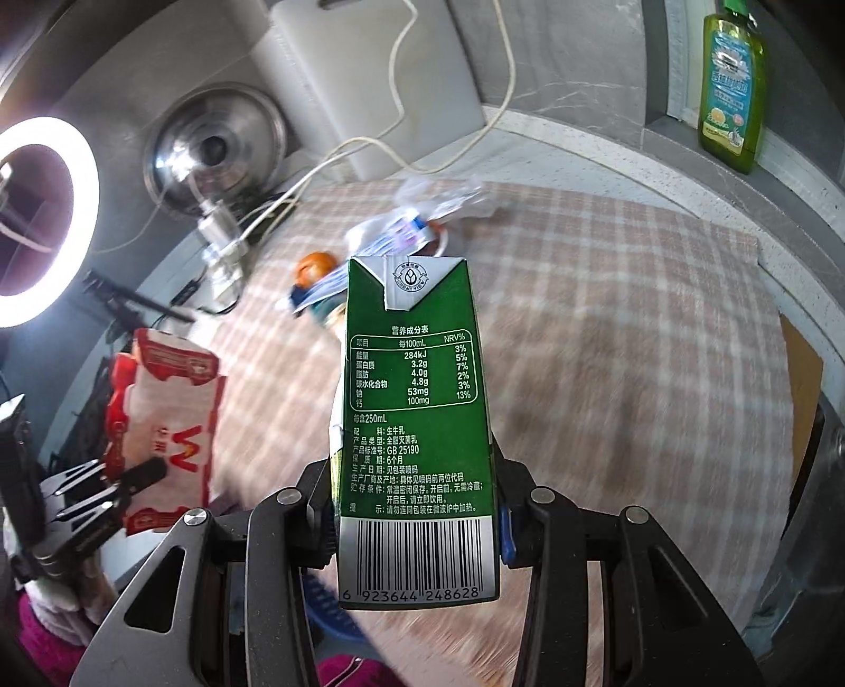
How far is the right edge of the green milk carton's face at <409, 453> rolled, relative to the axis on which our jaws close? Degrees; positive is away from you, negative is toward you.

2

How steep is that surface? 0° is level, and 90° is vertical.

20 degrees

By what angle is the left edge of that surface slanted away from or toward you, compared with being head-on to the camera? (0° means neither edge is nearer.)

0 degrees

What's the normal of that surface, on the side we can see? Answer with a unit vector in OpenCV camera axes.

[0.05, -0.45, -0.89]

